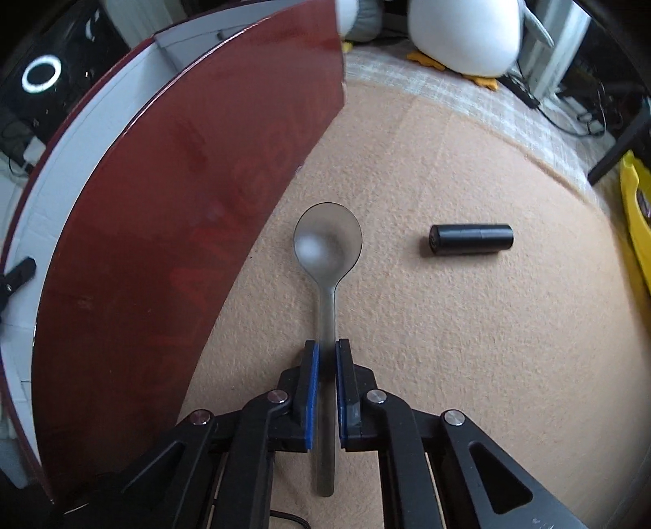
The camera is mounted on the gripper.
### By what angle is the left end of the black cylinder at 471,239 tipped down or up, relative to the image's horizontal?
3 degrees down

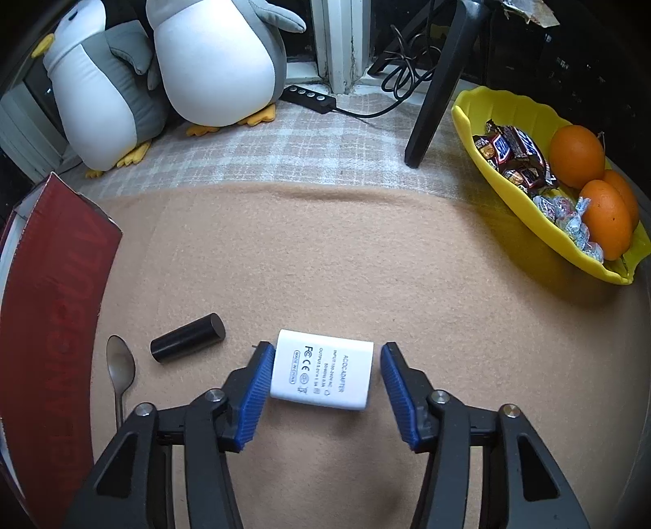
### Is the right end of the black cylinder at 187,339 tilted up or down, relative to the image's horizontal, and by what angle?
23 degrees up

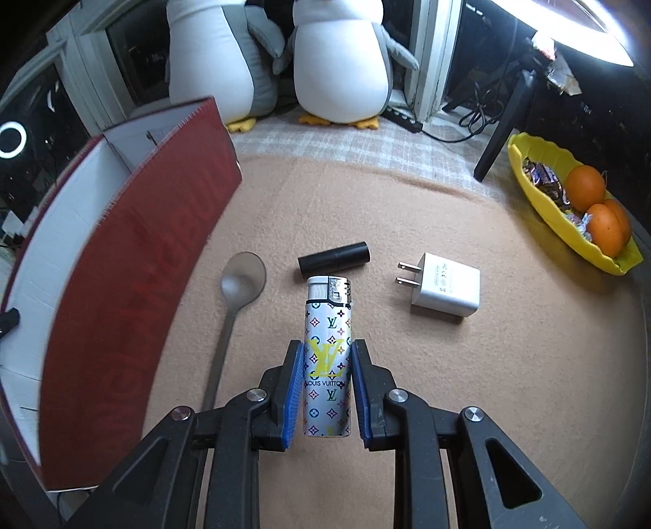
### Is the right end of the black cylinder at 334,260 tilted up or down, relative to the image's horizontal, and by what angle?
14 degrees up

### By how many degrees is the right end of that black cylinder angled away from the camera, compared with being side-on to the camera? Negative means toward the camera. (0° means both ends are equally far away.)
7

